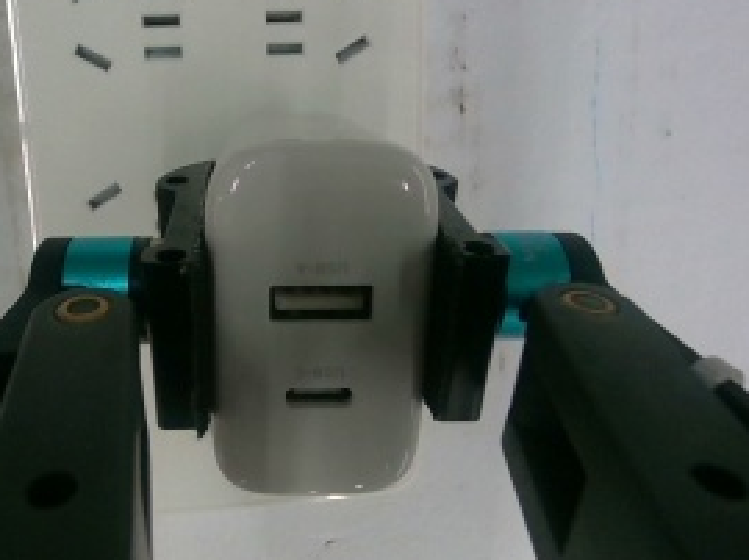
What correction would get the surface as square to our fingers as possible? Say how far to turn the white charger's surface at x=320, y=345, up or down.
Turn it 2° down
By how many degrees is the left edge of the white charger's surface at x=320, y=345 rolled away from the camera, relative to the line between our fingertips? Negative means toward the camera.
0
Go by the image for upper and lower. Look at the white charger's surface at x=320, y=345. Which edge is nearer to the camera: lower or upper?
The upper edge
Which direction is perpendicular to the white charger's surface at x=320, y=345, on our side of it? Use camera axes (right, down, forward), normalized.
[0.19, 0.32, -0.93]
